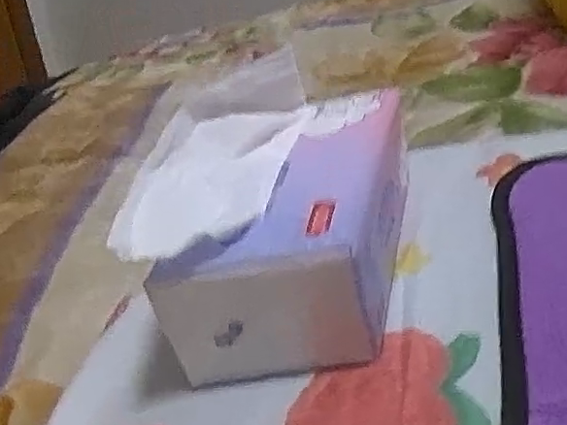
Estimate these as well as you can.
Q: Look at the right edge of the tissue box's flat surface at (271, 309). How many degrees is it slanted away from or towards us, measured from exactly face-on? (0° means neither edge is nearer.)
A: Towards us by 16 deg.
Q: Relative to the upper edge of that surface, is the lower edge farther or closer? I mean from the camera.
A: Farther.
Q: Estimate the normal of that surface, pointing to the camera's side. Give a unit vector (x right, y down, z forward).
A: [-0.23, 0.48, -0.85]
